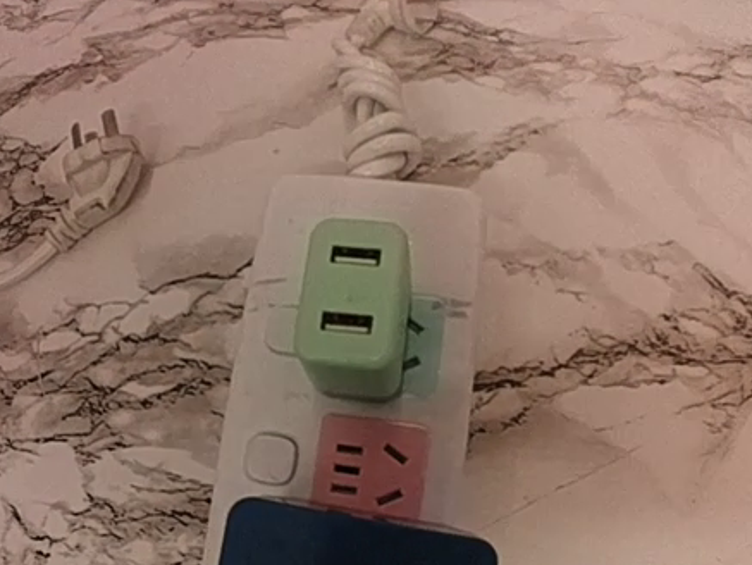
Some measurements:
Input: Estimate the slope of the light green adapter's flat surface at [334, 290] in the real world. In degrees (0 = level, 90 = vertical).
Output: 2°
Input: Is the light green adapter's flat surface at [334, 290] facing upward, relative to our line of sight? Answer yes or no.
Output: yes
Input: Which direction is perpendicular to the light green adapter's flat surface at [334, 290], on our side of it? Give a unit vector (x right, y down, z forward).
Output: [-0.02, -0.33, -0.94]
